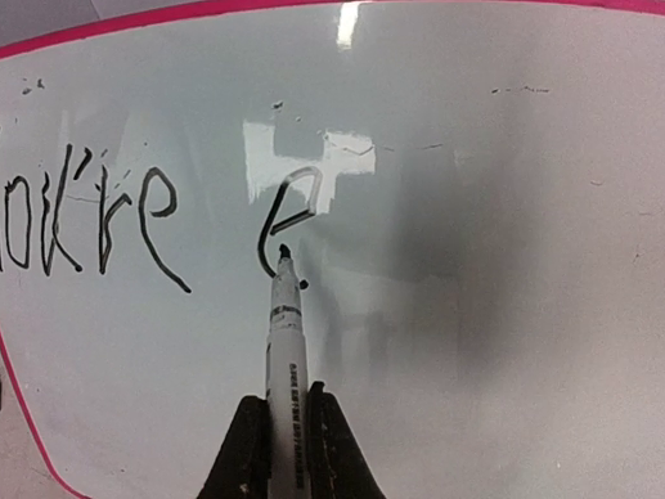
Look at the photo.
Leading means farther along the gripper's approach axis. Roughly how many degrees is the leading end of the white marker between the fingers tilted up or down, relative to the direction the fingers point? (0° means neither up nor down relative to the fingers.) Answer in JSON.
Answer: {"direction": "down", "degrees": 2}
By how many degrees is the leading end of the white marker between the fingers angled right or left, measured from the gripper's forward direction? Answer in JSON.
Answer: {"direction": "none", "degrees": 0}
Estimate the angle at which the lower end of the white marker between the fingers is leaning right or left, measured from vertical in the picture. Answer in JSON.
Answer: {"direction": "none", "degrees": 0}
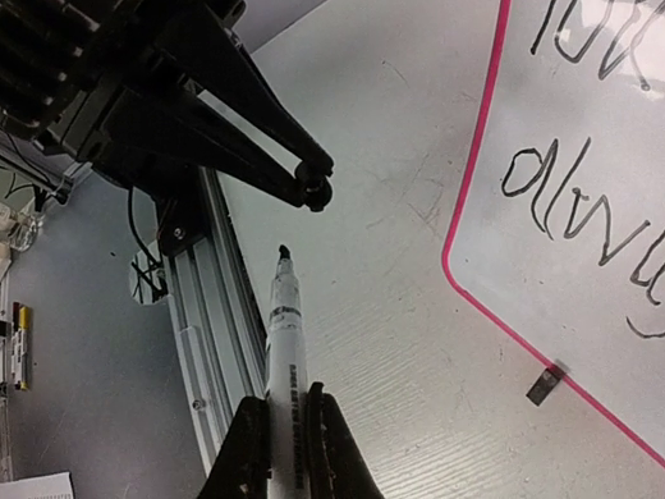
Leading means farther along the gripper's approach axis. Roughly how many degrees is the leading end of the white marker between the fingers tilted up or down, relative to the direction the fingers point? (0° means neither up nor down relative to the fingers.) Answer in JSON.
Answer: {"direction": "up", "degrees": 4}
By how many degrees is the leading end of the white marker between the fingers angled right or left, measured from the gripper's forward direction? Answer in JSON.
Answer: {"direction": "none", "degrees": 0}
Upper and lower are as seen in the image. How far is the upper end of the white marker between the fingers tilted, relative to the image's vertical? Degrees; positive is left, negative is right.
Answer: 0
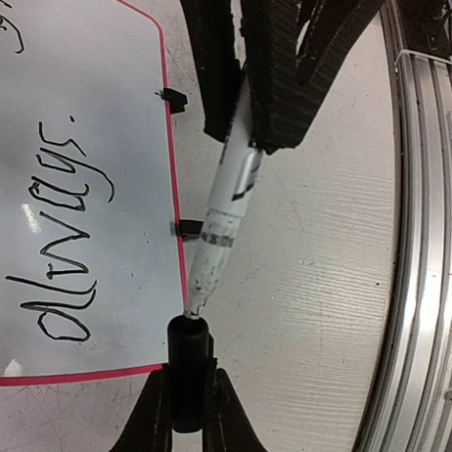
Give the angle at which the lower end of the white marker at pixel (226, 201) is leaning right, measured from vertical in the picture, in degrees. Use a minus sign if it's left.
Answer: -14
